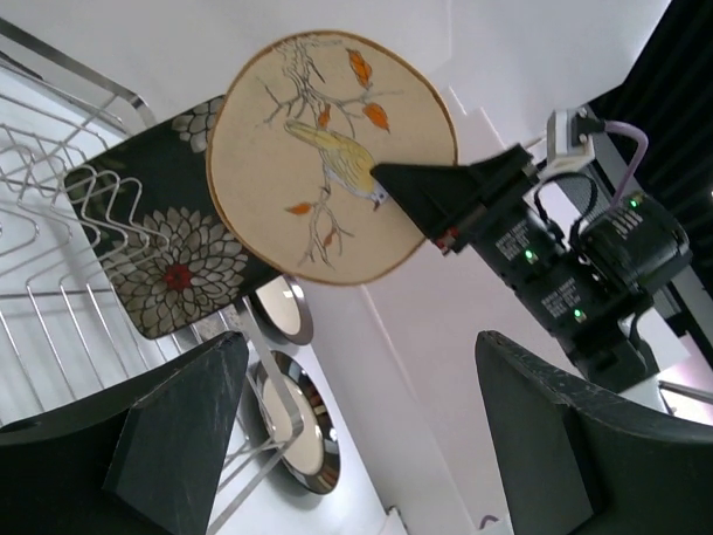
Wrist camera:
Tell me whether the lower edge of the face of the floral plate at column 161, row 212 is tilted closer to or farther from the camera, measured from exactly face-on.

closer

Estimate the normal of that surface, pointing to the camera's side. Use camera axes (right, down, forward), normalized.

(0.08, -0.09, -0.99)

